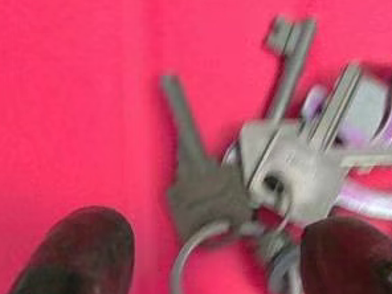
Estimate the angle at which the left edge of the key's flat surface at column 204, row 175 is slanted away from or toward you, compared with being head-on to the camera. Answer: 3 deg away from me
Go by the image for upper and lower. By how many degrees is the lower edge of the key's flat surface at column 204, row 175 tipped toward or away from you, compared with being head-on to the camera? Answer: 21 deg toward me
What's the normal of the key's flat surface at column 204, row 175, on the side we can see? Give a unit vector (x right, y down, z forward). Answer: [-0.06, -0.40, -0.91]
